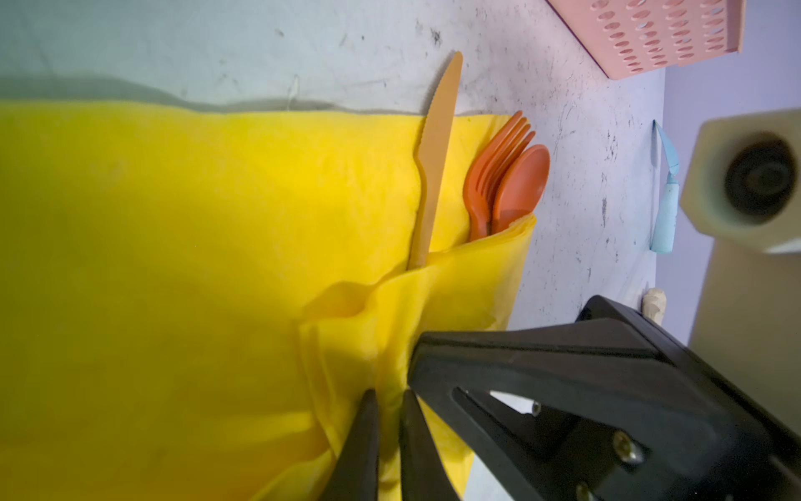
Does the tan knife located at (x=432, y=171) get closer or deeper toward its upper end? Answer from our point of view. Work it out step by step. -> Ends: upper (x=450, y=50); lower (x=416, y=272)
Axis, lower to upper (right, down, forward): [0.17, -0.98, 0.10]
Result: Deeper
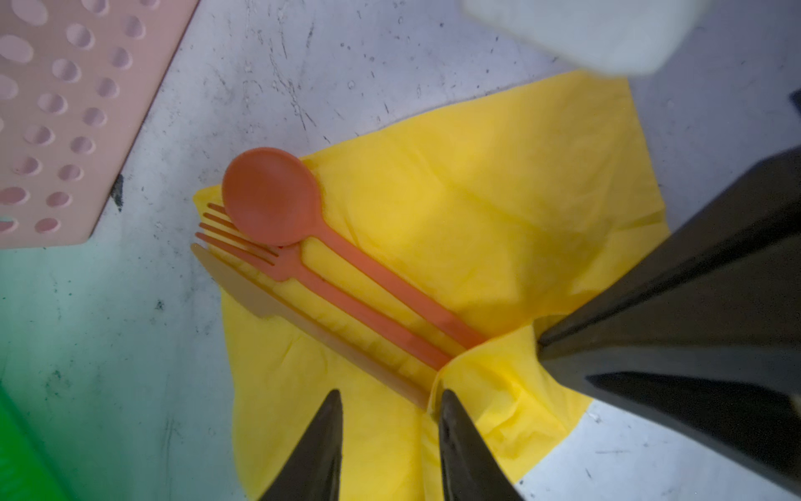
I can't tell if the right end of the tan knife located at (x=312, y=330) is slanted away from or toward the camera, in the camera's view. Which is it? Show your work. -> Ends: right (x=429, y=400); left (x=184, y=253)
Axis, left to right (right, down, forward): [0.89, 0.43, -0.15]
Result: Toward the camera
